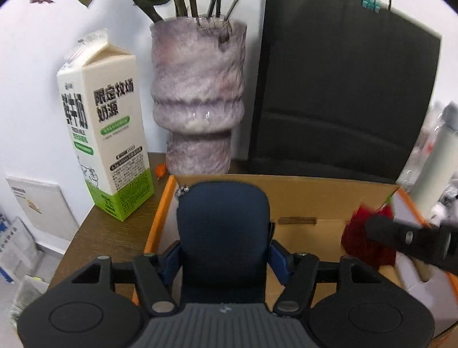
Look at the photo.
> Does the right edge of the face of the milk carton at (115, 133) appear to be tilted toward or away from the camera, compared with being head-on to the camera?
away from the camera
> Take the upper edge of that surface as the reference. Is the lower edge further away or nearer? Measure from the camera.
further away
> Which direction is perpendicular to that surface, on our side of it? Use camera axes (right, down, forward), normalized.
[0.89, 0.31, -0.34]
